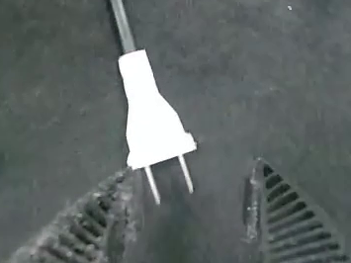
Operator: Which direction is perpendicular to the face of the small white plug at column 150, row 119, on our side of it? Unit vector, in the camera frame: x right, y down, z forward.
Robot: (0.19, 0.12, -0.97)
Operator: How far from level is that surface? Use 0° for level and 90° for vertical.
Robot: 0 deg.
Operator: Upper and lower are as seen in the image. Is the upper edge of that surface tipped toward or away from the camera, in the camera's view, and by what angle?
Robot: 5 deg toward.
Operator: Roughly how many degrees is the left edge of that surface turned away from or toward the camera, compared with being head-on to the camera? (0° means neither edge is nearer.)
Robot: 8 deg toward.
